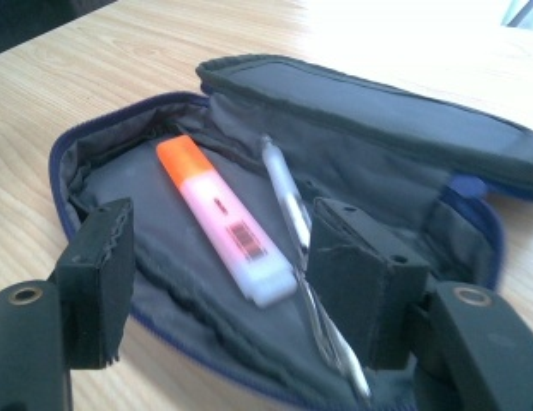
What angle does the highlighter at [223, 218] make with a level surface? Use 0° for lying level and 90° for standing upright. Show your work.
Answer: Ends: upper [166, 138]; lower [281, 301]
Axis, lower to upper (right, down, forward): [-0.53, -0.64, 0.55]
Up: [0.02, -0.67, -0.74]
Result: 1 degree.
